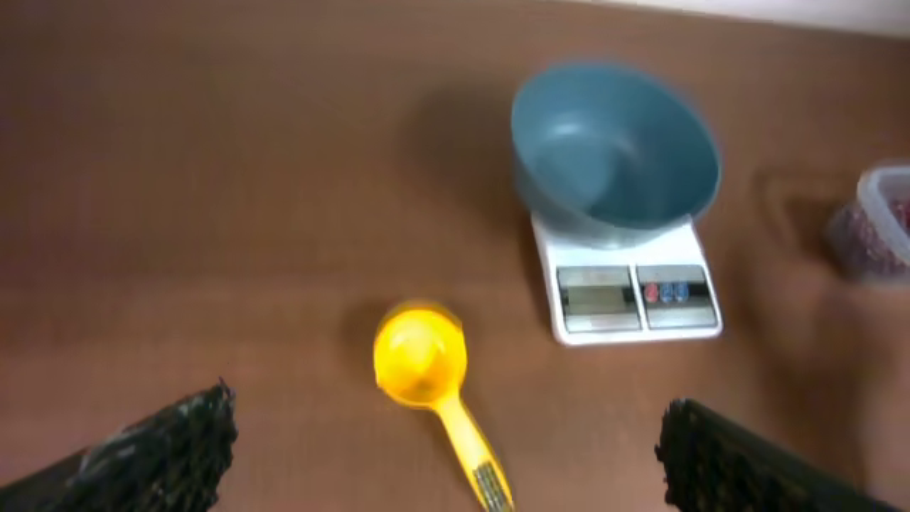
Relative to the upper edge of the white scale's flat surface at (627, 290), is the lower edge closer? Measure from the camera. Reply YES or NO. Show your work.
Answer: Normal (right, down, forward): (0.19, -0.36, -0.92)
Result: YES
